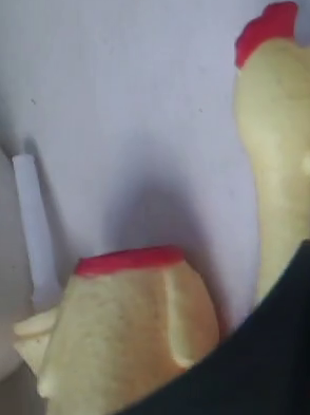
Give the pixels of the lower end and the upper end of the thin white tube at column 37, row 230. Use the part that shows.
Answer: column 51, row 308 and column 22, row 154
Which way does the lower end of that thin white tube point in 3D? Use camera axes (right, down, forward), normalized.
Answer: [0.24, 0.94, -0.23]
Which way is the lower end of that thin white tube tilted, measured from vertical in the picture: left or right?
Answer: Right.
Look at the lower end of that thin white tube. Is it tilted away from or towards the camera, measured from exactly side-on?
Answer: Towards the camera.
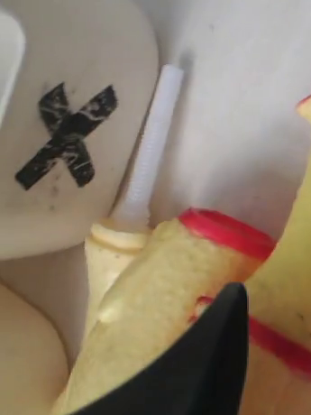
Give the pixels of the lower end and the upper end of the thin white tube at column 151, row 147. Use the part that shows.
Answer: column 128, row 228 and column 174, row 66
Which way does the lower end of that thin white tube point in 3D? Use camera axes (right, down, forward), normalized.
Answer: [-0.26, 0.97, 0.03]
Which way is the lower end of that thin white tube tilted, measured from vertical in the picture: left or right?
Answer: Left.
